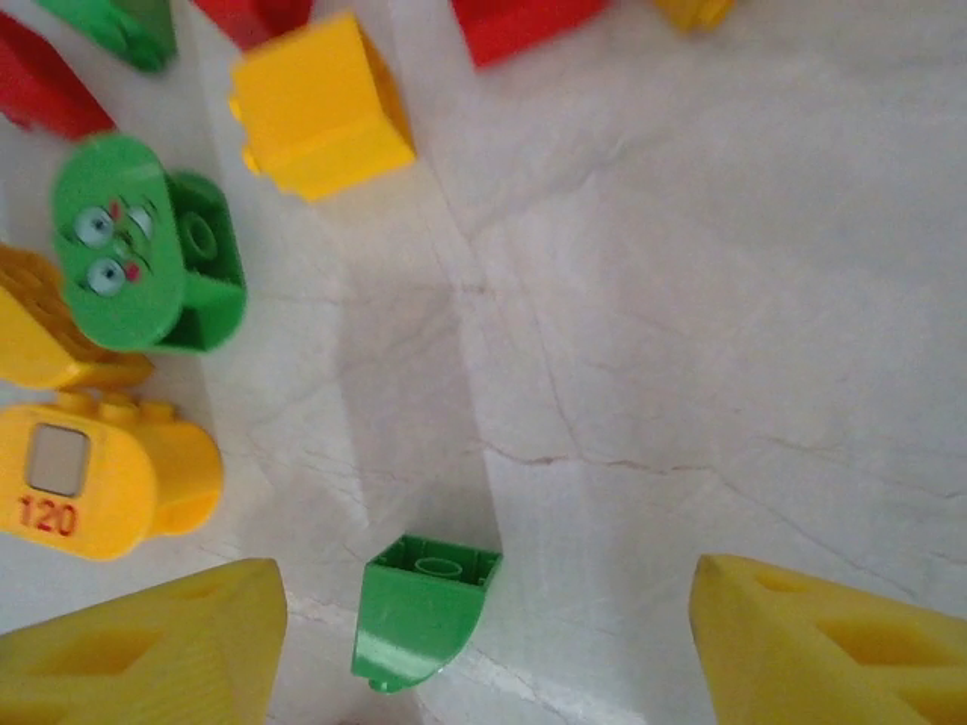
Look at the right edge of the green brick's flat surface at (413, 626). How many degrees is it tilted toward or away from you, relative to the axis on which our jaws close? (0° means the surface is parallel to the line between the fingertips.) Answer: Toward by 10°.
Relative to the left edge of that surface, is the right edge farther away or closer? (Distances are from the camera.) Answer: Closer.
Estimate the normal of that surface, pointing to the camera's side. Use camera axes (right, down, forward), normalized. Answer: (-0.17, -0.02, -0.99)
